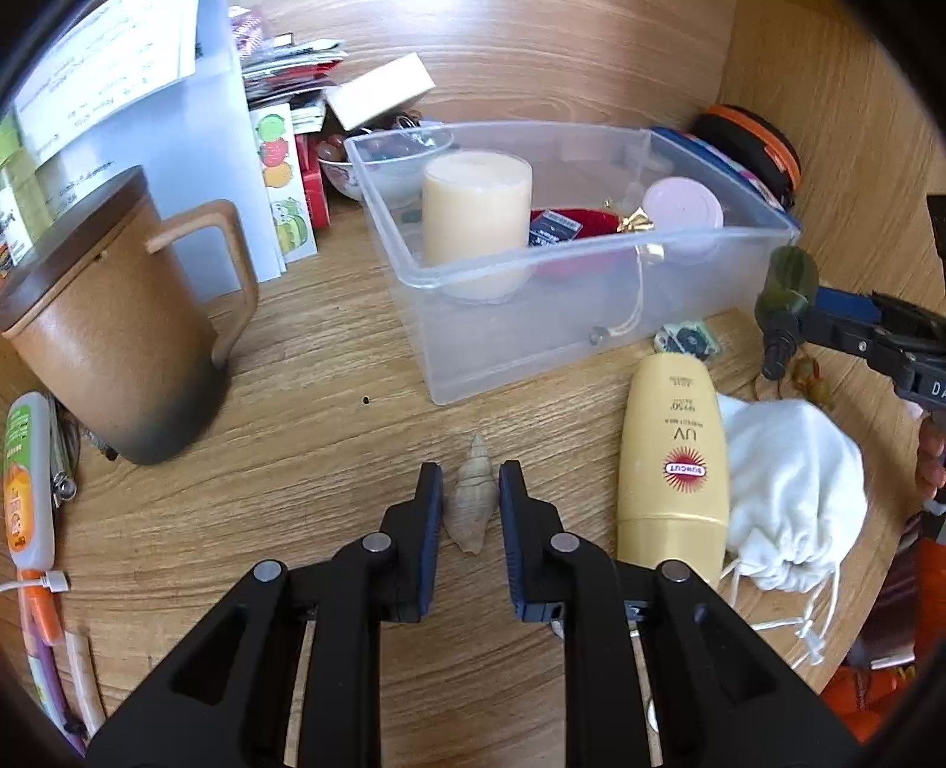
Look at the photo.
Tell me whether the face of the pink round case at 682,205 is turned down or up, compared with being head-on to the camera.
up

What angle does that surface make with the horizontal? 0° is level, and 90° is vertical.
40°

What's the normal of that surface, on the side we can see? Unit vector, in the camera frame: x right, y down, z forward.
x=-0.43, y=-0.10, z=-0.90

